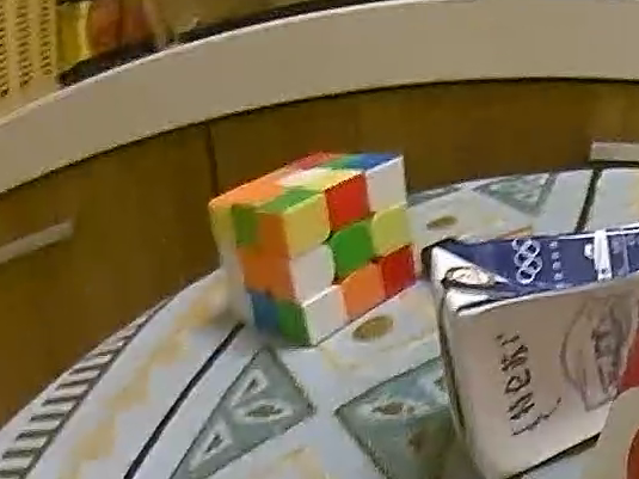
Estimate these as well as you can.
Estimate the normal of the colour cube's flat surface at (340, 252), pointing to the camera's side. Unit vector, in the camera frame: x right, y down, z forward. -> x=0.58, y=0.14, z=-0.80
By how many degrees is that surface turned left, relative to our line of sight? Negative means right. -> -38
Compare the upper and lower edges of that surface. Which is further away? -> lower
